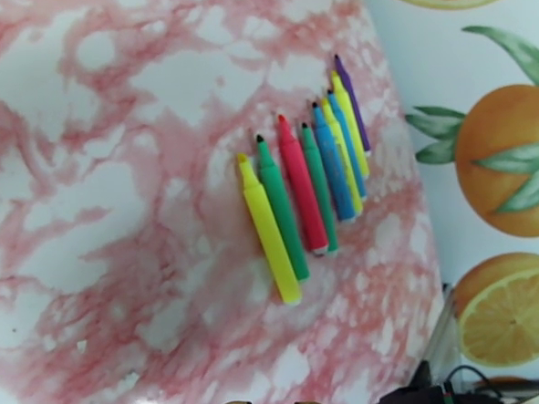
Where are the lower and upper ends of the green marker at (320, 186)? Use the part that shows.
(336, 251) and (304, 123)
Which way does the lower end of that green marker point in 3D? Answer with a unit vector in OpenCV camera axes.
(0.25, 0.97, 0.04)
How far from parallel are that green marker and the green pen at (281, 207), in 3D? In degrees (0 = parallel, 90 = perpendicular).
5 degrees
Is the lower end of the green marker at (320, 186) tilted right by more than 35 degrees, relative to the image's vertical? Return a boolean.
False
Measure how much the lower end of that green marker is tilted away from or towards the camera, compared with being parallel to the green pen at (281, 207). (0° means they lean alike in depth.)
Towards by 3 degrees
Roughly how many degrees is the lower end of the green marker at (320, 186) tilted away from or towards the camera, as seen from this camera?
Away by 2 degrees
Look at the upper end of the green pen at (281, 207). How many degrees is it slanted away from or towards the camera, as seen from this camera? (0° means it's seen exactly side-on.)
Towards by 7 degrees
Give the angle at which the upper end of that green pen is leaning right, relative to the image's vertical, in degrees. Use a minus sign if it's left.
-18
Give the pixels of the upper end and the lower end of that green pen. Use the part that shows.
(257, 135) and (305, 279)
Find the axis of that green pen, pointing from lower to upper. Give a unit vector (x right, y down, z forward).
(-0.31, -0.95, -0.09)
